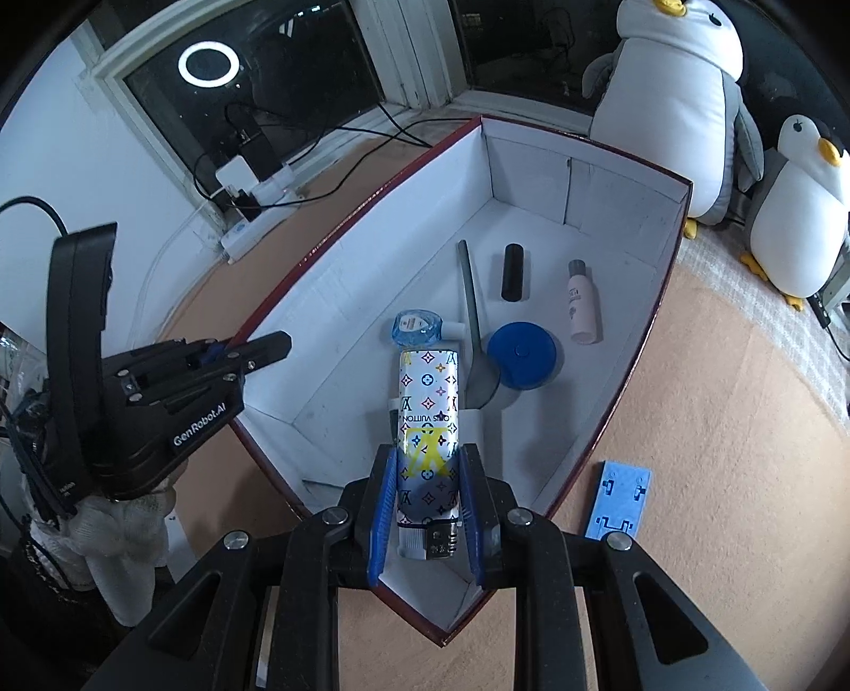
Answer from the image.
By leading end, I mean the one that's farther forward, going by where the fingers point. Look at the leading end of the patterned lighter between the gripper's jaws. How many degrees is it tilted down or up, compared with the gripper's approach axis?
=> 61 degrees up
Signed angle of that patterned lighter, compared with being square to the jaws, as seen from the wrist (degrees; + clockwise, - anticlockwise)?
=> -1
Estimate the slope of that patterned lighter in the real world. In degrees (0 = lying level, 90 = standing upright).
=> 9 degrees
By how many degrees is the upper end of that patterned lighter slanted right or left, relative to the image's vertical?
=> 1 degree left
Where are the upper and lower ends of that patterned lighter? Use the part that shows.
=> (427, 348) and (429, 559)
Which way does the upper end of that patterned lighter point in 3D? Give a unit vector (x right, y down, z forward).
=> (-0.01, -0.95, 0.32)
